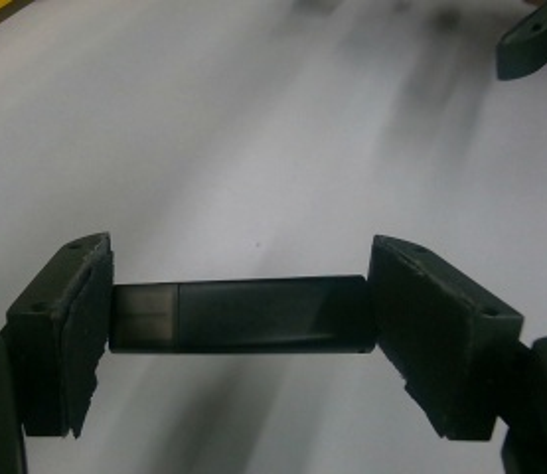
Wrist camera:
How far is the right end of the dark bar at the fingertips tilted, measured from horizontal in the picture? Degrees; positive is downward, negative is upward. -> -1
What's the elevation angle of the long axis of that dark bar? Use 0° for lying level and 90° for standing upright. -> 8 deg.
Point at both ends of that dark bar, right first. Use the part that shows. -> (372, 315) and (110, 320)
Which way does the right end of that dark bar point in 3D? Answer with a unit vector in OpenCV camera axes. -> x=0.99, y=-0.02, z=0.15
